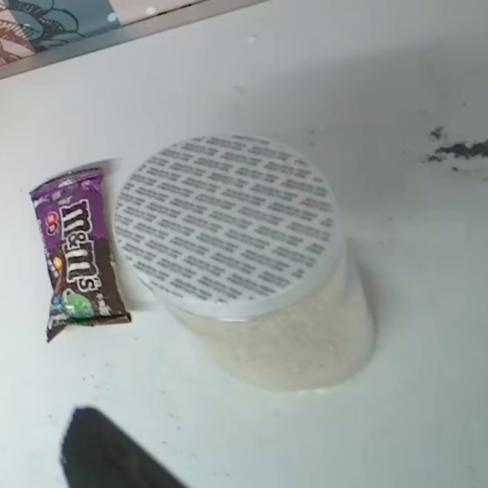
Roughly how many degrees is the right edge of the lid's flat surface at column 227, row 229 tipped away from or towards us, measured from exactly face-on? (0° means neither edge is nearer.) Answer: Towards us by 13°.
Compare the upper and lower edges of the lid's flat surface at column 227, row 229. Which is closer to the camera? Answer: The lower edge.
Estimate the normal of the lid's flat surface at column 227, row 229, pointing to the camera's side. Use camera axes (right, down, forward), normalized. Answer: x=-0.18, y=-0.42, z=-0.89
